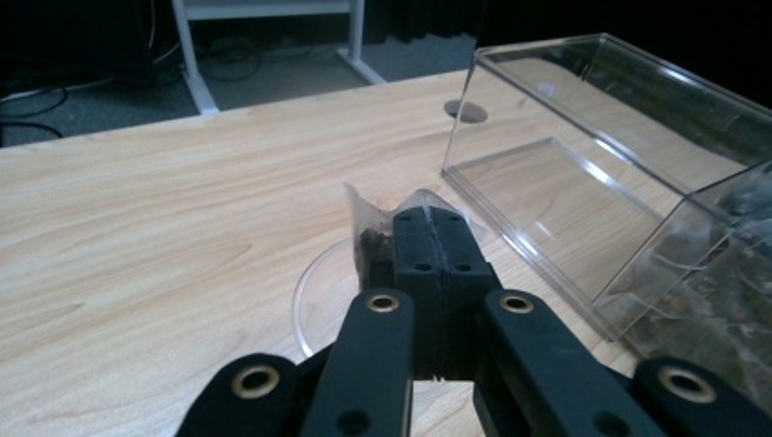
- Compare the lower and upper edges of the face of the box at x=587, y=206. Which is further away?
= the lower edge
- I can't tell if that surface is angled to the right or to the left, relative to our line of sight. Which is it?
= to the left
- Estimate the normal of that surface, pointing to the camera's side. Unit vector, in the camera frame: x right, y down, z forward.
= [-0.84, 0.30, -0.45]
